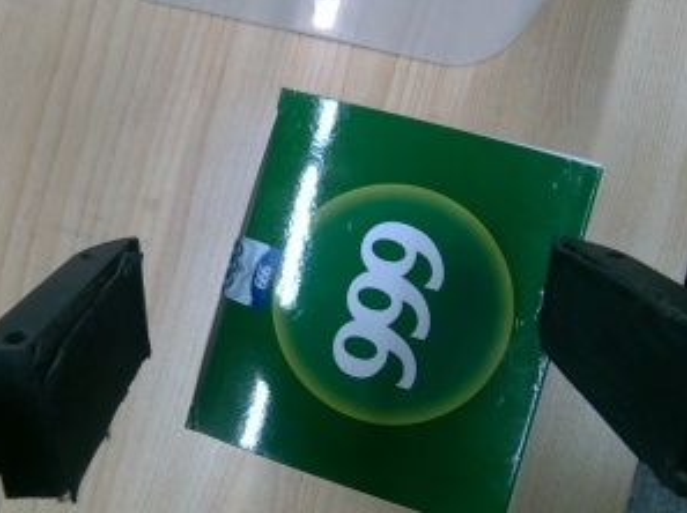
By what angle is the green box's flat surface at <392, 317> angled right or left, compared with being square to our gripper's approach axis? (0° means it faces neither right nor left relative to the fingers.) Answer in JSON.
{"direction": "left", "degrees": 7}
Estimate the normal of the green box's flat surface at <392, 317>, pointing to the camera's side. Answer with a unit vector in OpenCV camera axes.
(-0.02, -0.02, -1.00)
